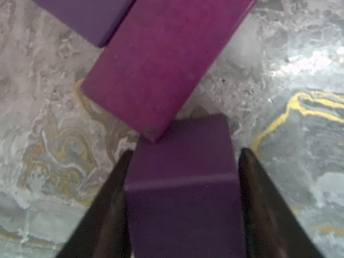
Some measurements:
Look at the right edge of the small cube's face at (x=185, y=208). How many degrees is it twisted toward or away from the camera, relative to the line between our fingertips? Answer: 1 deg toward.
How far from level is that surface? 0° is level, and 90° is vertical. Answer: 3 deg.
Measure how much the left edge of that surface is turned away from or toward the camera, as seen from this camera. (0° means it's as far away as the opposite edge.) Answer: 2 deg away.
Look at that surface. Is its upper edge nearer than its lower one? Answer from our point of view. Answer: Yes.
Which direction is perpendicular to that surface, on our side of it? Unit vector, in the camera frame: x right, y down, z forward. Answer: [-0.08, 0.47, -0.88]
